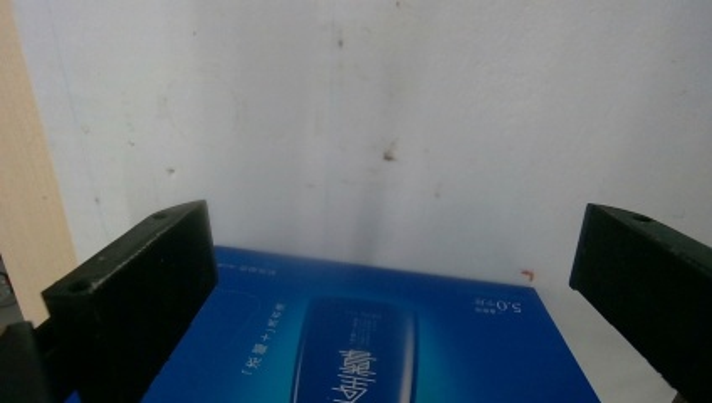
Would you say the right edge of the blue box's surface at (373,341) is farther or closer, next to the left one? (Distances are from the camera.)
Farther.
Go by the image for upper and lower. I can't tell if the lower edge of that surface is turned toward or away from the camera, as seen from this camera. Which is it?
Toward the camera.
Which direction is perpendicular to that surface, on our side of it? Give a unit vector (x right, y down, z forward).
x=0.10, y=-0.92, z=-0.39
